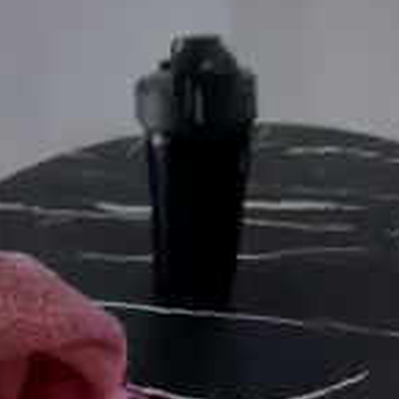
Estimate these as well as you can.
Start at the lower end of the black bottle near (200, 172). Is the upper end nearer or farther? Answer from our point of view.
Nearer.
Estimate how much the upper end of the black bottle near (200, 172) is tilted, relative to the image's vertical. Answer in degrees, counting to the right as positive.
-1
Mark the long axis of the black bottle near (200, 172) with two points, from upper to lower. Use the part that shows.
(191, 37) and (194, 307)
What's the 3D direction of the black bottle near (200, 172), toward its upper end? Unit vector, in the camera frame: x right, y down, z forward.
[0.01, -0.80, -0.60]
